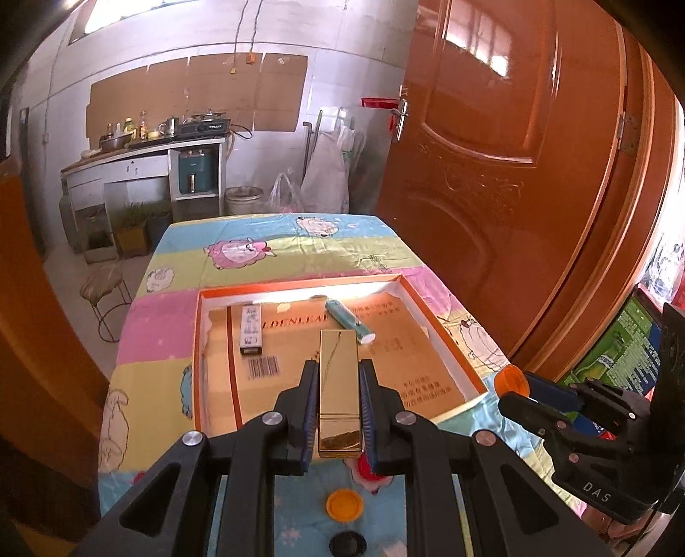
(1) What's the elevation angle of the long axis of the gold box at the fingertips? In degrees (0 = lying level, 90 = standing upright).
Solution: 13°.
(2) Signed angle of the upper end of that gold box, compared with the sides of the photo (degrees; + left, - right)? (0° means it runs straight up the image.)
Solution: 2
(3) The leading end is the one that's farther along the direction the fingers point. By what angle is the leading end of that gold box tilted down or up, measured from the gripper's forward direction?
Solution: 38° up.
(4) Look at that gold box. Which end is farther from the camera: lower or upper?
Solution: Upper.
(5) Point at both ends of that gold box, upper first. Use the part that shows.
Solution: [337, 329] and [340, 459]
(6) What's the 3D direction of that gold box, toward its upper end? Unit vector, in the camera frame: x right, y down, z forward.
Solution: [-0.03, -0.75, 0.66]
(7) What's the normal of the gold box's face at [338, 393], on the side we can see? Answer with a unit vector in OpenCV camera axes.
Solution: [0.03, -0.67, -0.74]
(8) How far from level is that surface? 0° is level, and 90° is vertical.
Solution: 15°.
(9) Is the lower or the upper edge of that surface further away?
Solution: Upper.
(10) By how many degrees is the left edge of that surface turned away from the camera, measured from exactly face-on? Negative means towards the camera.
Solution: -1
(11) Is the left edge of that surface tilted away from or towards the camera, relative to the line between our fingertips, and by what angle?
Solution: 1° towards.
